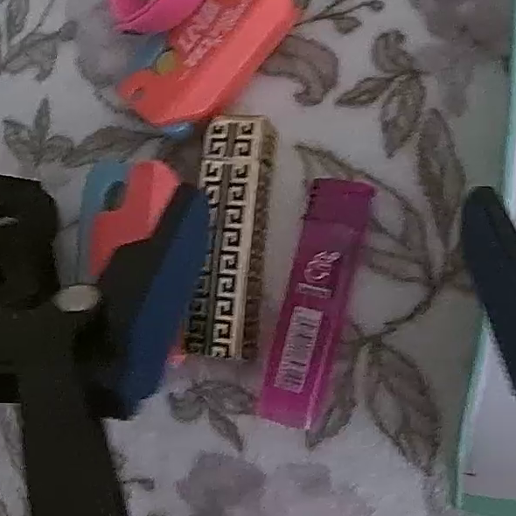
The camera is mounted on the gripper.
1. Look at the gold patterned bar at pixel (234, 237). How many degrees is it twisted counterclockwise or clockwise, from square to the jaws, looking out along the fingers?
Clockwise by 3°.
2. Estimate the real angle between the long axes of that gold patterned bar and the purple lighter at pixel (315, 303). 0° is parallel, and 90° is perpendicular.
9°.
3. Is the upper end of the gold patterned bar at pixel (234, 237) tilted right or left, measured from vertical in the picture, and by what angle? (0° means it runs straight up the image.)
Right by 4°.
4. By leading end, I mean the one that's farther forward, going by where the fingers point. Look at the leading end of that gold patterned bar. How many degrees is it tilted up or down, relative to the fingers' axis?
Up by 49°.
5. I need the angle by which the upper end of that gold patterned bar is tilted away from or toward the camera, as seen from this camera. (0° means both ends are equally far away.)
Away from the camera by 6°.
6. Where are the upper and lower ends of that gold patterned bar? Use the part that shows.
(245, 114) and (226, 358)
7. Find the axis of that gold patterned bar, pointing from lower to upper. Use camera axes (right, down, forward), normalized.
x=0.07, y=-0.99, z=0.07
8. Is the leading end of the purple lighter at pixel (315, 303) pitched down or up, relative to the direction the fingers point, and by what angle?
Up by 49°.
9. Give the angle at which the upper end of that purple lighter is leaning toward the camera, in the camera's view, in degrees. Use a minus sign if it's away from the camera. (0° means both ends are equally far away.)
0
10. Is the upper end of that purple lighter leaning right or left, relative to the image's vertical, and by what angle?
Right by 11°.
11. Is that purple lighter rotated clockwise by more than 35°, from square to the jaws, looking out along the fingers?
No.
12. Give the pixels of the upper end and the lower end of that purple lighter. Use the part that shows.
(339, 178) and (289, 426)
